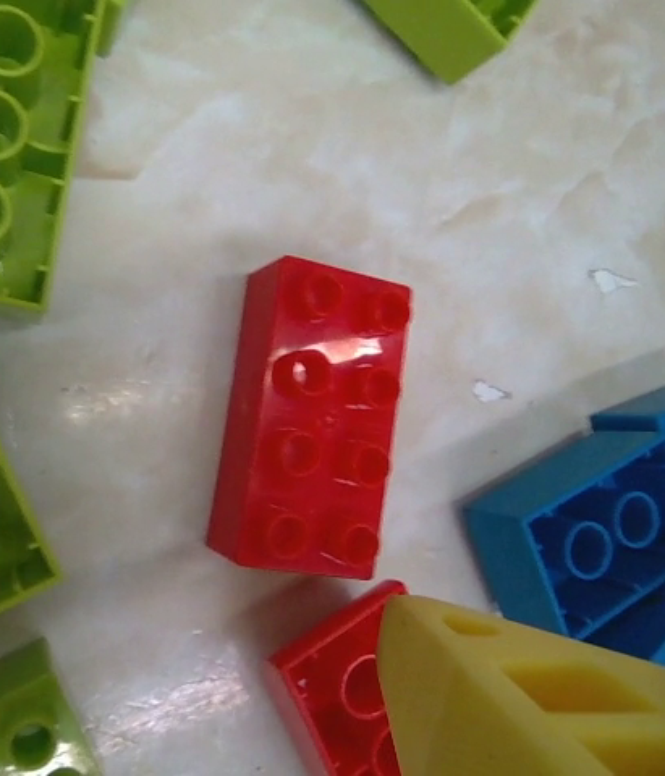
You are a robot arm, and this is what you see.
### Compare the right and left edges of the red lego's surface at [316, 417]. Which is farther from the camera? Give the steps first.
Normal (right, down, forward): [0.45, -0.06, -0.89]
Result: Right.

